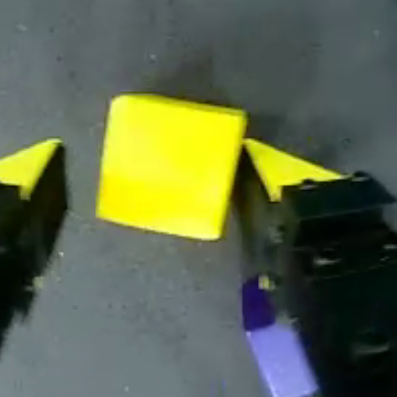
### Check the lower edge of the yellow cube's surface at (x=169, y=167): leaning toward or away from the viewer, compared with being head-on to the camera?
away

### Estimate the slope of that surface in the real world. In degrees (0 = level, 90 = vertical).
1°

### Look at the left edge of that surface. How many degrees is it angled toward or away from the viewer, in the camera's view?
6° away

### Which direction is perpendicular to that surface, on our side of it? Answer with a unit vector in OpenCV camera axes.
[-0.04, 0.26, -0.96]

